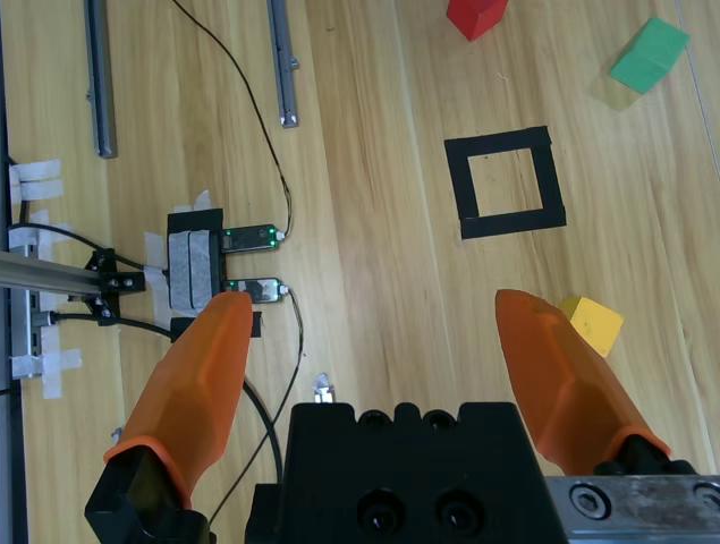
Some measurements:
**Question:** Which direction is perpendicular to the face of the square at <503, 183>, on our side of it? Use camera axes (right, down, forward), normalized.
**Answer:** x=-0.03, y=-0.13, z=-0.99

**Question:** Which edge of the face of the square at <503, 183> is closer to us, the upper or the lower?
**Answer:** The lower edge

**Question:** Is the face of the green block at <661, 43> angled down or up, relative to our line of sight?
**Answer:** Up

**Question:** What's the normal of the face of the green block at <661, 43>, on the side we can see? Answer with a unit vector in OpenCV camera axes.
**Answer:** x=-0.04, y=-0.11, z=-0.99

